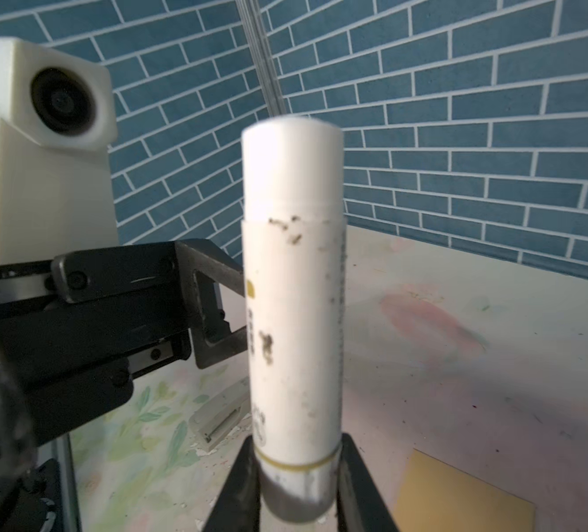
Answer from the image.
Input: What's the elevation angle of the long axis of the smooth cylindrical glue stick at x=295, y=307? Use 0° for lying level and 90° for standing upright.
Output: 62 degrees
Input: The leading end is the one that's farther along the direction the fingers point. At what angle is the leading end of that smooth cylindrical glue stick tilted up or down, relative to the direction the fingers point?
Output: 75 degrees up
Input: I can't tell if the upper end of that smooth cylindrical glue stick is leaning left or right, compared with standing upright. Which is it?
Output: right
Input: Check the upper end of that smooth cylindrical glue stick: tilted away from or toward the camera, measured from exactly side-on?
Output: toward
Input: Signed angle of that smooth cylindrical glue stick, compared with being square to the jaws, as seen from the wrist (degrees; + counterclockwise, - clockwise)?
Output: 1
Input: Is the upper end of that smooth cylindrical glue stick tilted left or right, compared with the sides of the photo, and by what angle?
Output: 1 degree left
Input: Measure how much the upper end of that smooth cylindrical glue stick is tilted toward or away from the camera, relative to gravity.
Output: 20 degrees away
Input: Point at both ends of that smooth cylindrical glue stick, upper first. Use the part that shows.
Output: x=291, y=116 and x=299, y=522
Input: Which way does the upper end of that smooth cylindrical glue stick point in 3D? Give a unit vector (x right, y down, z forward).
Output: (-0.02, -0.99, -0.17)
